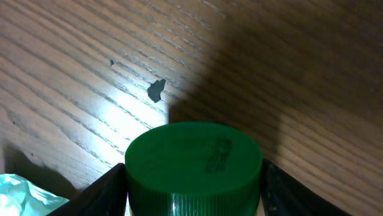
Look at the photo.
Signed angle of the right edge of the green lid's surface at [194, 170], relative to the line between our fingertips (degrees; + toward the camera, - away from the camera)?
1
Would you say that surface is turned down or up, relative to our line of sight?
up
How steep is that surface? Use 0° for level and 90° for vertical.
80°
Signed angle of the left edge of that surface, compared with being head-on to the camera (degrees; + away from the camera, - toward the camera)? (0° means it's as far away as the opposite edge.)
-1
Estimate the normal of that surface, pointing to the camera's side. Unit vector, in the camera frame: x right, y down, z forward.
[0.00, -0.87, -0.48]
